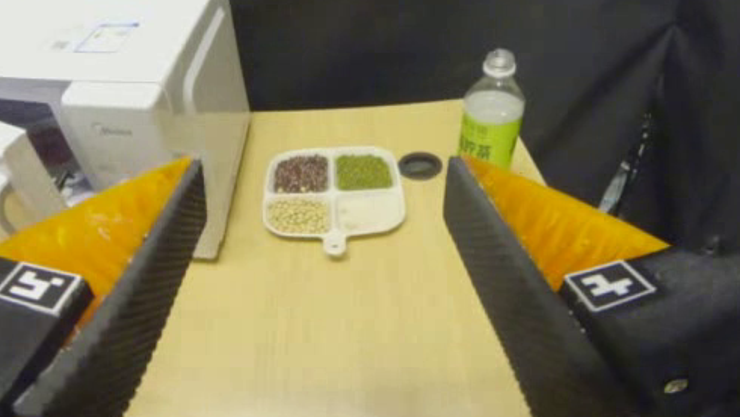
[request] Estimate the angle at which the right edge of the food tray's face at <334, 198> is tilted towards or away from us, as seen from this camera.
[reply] 6° towards
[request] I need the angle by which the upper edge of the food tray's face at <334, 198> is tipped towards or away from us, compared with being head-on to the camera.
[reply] 41° away
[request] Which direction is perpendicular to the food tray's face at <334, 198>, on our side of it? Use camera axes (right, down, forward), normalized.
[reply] [-0.03, -0.64, -0.77]
